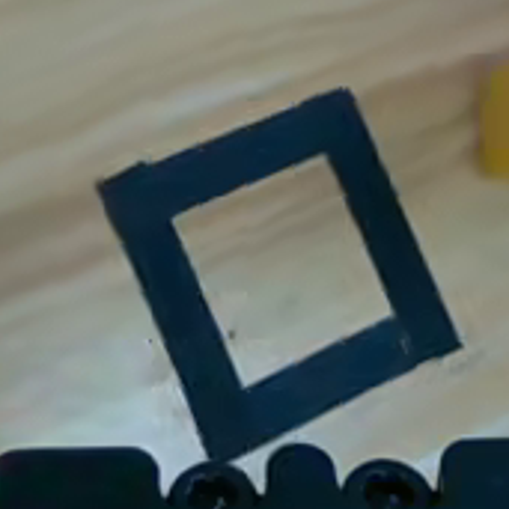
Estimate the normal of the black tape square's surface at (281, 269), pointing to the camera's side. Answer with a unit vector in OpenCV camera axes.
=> x=0.30, y=-0.13, z=-0.95
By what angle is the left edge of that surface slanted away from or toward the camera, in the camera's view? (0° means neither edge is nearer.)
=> 19 degrees toward the camera
